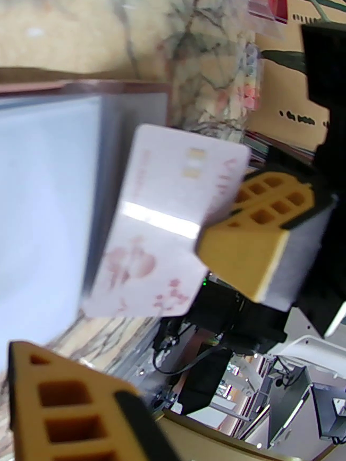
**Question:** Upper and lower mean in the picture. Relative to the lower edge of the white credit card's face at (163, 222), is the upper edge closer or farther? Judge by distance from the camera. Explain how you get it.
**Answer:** Normal (right, down, forward): [0.37, 0.52, -0.77]
Result: Closer

